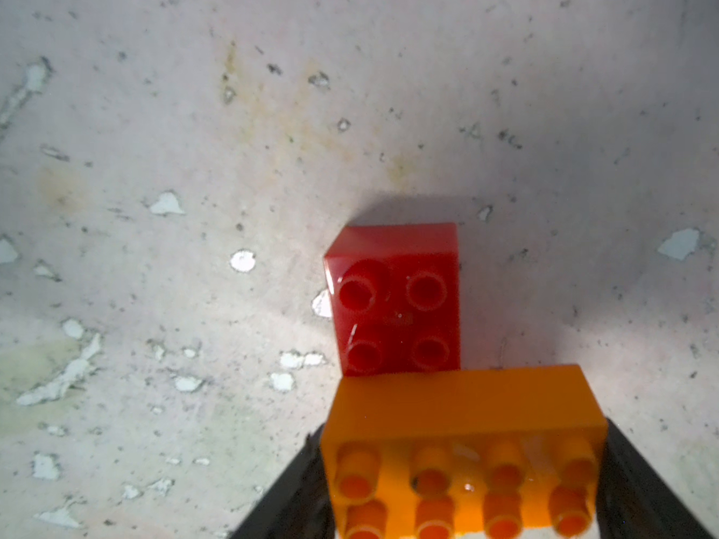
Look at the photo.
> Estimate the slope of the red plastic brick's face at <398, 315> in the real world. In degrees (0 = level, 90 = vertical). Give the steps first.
Normal (right, down, forward): [-0.14, 0.39, -0.91]
Up: [-0.20, 0.43, -0.88]
Result: 4 degrees
